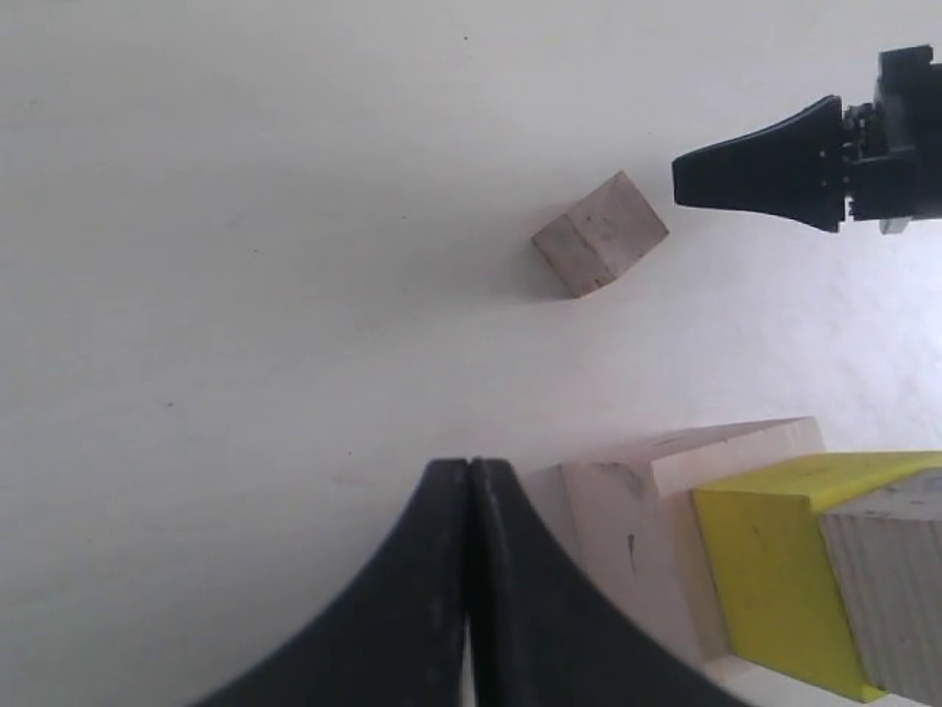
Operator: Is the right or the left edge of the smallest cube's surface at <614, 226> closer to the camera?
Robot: the left edge
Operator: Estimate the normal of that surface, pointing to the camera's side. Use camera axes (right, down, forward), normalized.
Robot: (0.29, -0.18, -0.94)
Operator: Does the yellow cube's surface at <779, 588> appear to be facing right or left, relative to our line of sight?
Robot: left
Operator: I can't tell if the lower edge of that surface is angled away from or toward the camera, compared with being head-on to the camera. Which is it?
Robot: away
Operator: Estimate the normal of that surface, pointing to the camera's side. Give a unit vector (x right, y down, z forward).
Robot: (-0.93, 0.17, -0.33)
